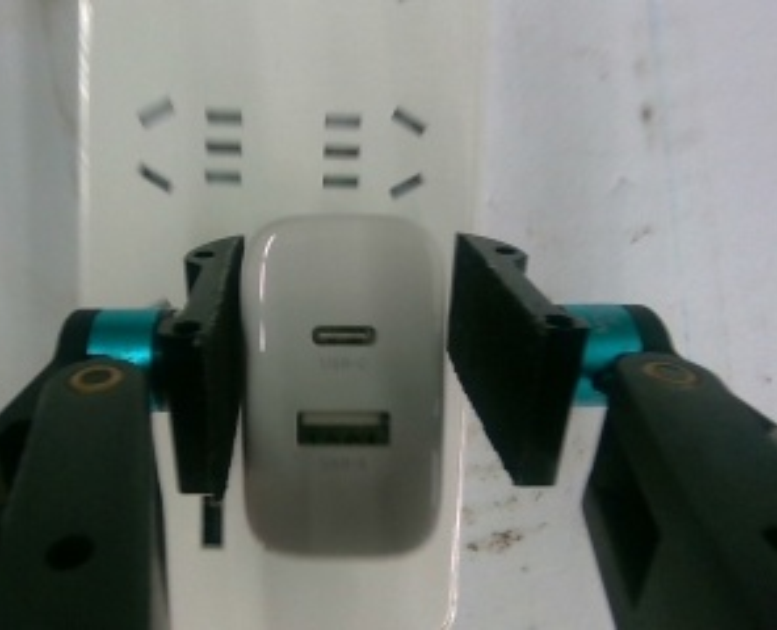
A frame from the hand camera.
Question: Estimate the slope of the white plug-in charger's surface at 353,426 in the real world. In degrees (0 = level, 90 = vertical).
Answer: 7 degrees.

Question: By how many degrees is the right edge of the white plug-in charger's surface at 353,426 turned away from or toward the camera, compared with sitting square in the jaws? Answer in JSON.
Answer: {"direction": "toward", "degrees": 5}

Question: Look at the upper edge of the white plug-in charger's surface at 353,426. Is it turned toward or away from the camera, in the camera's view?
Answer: Toward.

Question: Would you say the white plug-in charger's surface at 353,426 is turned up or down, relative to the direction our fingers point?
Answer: Up.

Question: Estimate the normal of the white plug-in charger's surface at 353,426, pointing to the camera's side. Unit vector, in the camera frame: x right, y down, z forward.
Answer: [0.06, 0.12, -0.99]

